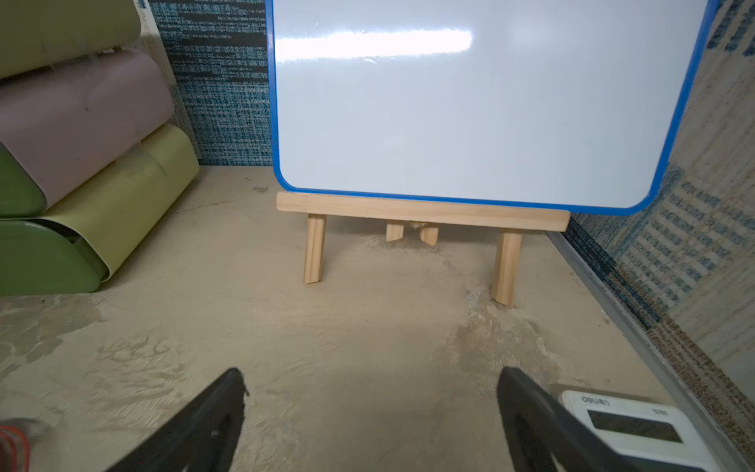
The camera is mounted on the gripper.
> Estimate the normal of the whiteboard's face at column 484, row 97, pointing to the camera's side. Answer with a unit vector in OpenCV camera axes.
(-0.06, 0.28, -0.96)
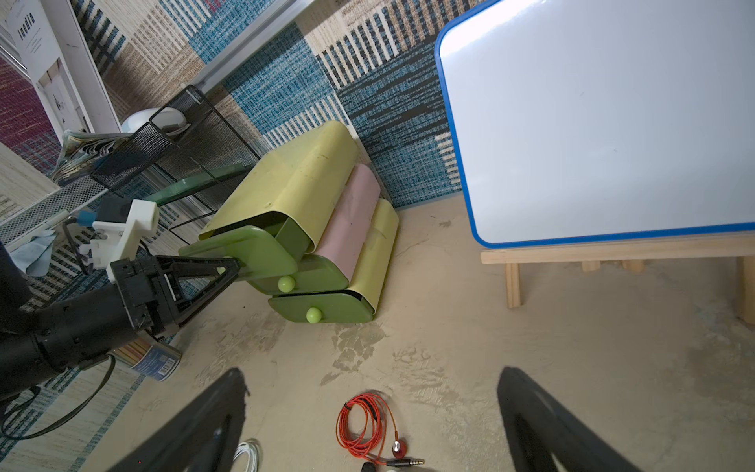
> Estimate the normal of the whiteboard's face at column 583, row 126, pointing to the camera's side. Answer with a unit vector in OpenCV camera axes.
(-0.49, 0.42, -0.77)
